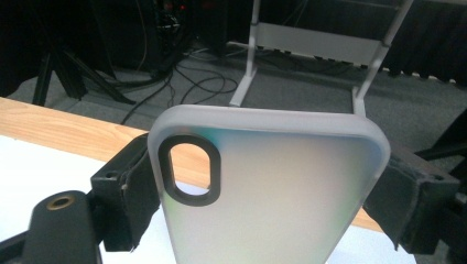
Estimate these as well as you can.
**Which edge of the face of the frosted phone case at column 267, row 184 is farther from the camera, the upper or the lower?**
The lower edge.

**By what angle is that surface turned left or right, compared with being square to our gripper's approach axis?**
2° left.

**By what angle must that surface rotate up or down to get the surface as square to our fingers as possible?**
Turn it 15° up.

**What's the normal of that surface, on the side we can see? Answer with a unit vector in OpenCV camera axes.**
[-0.04, 0.55, -0.84]

